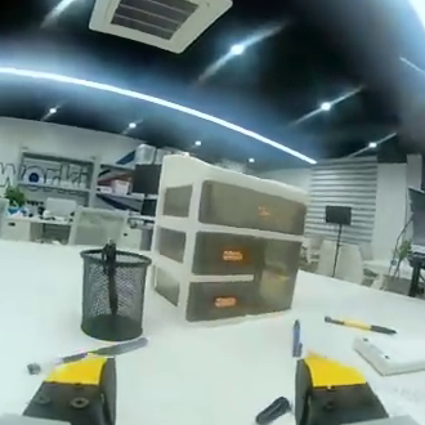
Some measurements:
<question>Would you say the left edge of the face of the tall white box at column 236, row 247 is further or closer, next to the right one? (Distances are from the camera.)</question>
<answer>Closer.</answer>
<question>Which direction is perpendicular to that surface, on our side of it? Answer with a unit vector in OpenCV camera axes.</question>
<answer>x=0.54, y=0.05, z=-0.84</answer>
